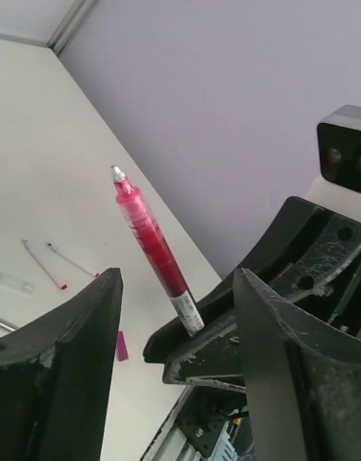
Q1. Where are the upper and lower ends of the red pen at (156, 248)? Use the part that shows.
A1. (115, 164) and (197, 332)

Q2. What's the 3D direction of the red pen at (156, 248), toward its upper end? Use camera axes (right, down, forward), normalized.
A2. x=-0.32, y=-0.76, z=-0.57

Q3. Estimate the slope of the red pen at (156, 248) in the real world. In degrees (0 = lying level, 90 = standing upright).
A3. 27 deg.

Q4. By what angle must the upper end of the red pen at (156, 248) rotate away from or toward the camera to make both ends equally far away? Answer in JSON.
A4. {"turn": "away", "degrees": 38}

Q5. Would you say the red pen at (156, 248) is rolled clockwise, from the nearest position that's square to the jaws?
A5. No.

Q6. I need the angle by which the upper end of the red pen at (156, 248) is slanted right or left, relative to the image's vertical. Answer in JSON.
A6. {"direction": "left", "degrees": 26}

